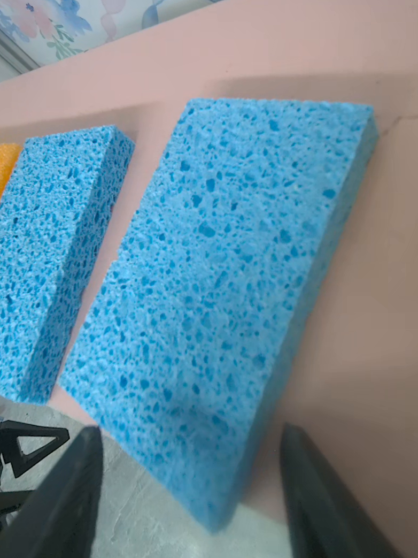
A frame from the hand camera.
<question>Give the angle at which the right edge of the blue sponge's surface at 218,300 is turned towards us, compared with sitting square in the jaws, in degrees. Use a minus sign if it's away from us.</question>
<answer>30</answer>
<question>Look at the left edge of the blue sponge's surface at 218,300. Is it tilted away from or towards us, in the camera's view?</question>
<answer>Away</answer>
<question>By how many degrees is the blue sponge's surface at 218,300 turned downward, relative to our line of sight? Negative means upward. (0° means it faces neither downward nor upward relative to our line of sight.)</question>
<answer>-15</answer>
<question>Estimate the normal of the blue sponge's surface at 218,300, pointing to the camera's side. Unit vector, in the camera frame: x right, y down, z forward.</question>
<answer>[-0.45, -0.28, -0.85]</answer>
